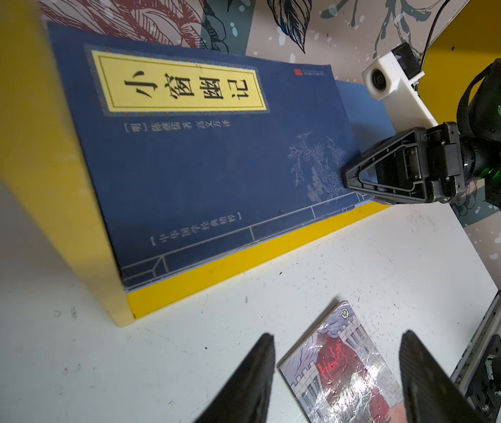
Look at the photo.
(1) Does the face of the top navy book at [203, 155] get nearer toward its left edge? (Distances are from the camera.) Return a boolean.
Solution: True
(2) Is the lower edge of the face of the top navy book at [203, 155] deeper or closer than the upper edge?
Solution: Closer.
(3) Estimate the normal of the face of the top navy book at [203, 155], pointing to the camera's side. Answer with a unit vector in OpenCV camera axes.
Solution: [0.30, -0.23, -0.93]
